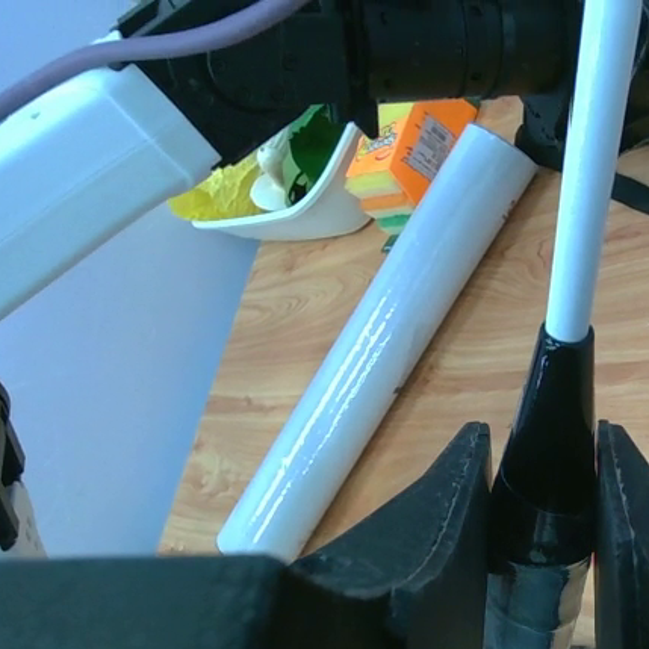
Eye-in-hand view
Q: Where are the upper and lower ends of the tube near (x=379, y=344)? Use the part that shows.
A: (x=501, y=139) and (x=249, y=565)
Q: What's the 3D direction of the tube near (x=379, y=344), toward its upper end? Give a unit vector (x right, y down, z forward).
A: [0.48, -0.86, -0.18]
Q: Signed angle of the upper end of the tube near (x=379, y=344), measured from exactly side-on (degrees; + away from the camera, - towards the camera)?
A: -11
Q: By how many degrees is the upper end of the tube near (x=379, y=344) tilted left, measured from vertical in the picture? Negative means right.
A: -31
